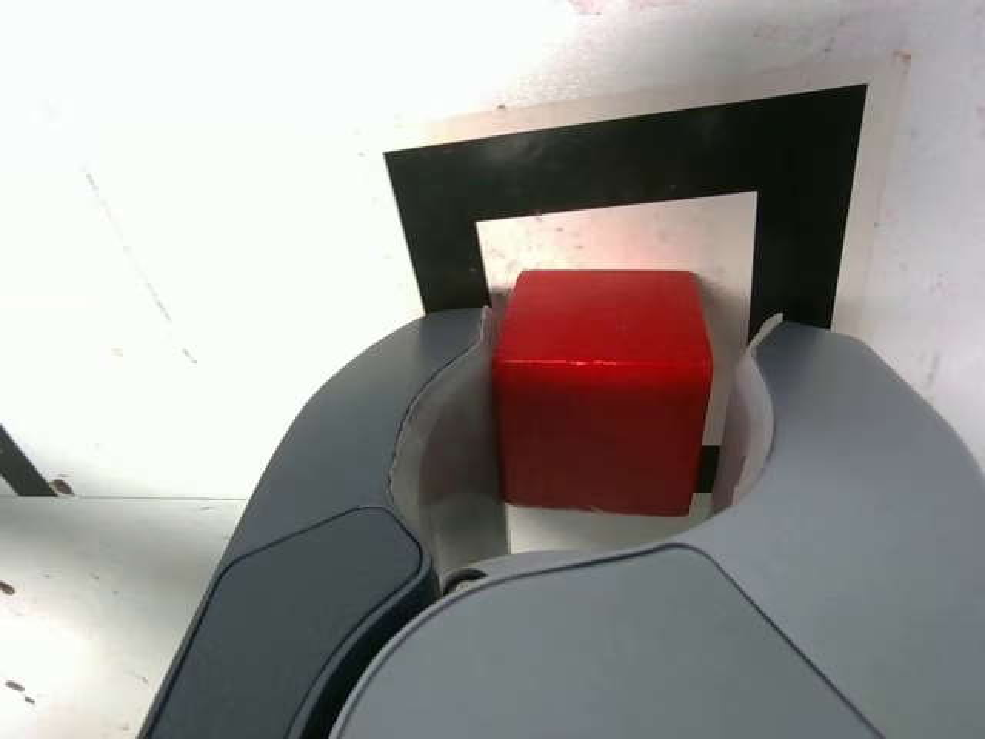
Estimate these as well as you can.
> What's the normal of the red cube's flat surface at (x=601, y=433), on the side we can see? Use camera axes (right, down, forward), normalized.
(-0.17, 0.48, -0.86)
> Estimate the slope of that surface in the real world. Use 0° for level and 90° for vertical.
6 degrees
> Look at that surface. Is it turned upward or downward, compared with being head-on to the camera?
down
